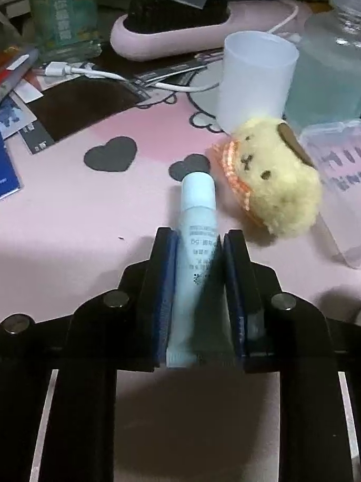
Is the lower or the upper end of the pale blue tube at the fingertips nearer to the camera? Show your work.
Ends: upper (197, 172); lower (202, 367)
Axis, lower to upper (right, down, forward): (0.01, -0.86, 0.51)
Result: The lower end.
